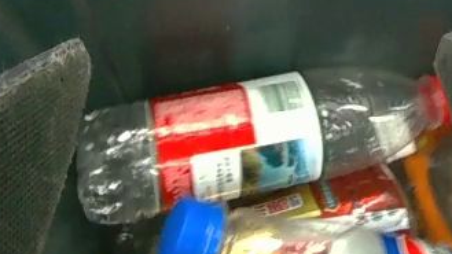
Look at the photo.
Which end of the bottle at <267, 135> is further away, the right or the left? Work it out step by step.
Ends: left <76, 171>; right <445, 100>
Axis, right to left (right, down, forward): (-0.98, 0.16, -0.13)
Result: Right.
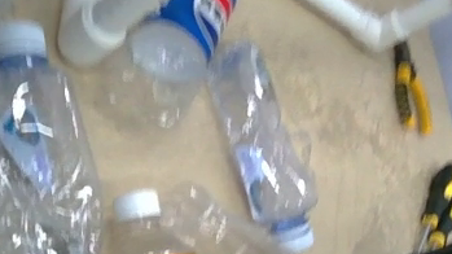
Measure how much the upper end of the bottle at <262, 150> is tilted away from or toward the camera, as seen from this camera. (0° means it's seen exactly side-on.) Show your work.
Ends: upper <225, 48>; lower <299, 251>
Axis, lower to upper (right, down, forward): (-0.34, -0.93, 0.13)
Result: Away by 4 degrees.
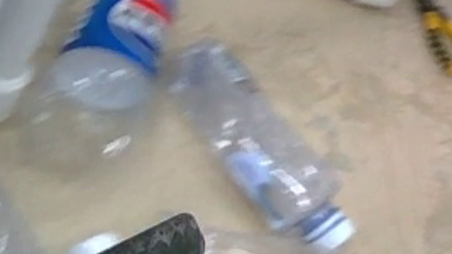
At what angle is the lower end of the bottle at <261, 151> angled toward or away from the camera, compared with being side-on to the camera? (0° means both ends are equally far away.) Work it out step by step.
Ends: lower <337, 248>; upper <182, 51>
Axis, upper to lower (right, down, forward): (0.58, 0.77, -0.27)
Result: Toward by 13 degrees.
